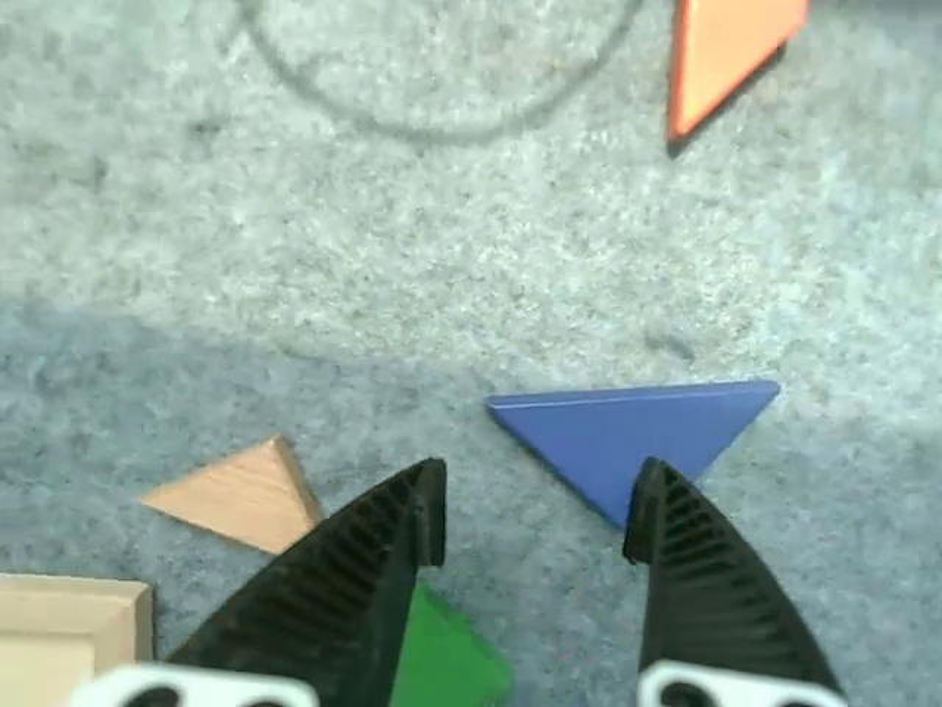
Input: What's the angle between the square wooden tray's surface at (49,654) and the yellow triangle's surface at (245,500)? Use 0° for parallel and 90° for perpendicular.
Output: 4°
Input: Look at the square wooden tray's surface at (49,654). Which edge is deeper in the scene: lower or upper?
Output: The lower edge
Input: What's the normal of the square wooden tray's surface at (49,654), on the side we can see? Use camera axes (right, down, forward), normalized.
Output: x=-0.02, y=0.13, z=-0.99
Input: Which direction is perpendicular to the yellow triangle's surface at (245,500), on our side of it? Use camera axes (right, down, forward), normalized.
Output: x=0.01, y=0.08, z=-1.00
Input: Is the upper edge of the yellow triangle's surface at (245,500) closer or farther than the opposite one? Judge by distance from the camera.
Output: Closer
